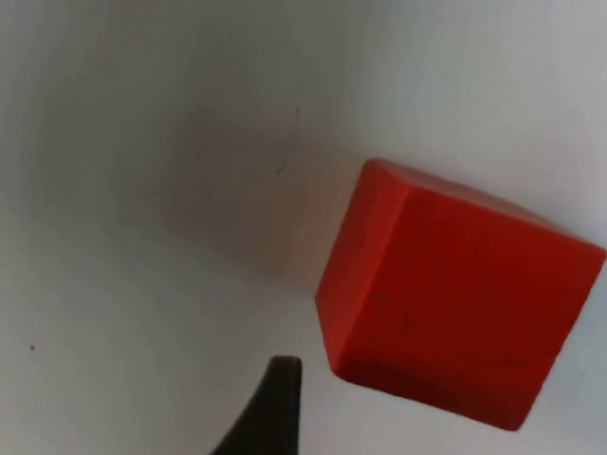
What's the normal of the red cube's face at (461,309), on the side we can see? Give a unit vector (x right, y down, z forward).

x=-0.01, y=0.21, z=-0.98

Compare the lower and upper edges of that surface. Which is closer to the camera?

The upper edge.

